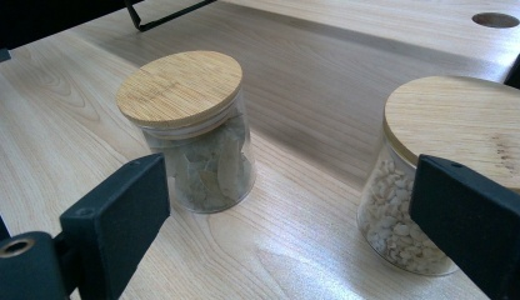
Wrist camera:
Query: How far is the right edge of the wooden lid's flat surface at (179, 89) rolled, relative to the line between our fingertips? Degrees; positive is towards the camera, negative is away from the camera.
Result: 6
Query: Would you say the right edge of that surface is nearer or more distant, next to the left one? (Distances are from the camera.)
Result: Nearer.
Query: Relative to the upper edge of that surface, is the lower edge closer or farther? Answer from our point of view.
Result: Closer.
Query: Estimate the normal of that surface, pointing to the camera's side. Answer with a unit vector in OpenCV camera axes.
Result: x=-0.10, y=-0.68, z=-0.72
